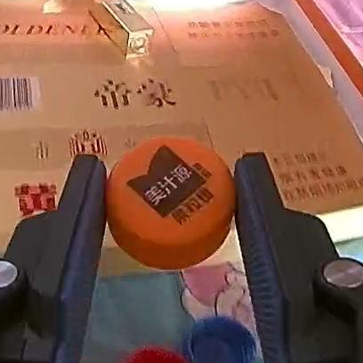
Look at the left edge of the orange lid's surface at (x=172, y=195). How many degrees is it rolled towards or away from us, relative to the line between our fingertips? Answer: 1 deg towards us
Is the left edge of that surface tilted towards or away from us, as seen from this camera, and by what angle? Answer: 1 deg towards us
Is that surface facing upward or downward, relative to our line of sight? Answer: upward
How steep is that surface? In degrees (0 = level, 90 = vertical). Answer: 15 deg
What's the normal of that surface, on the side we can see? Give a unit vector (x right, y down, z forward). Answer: (0.04, -0.49, -0.87)
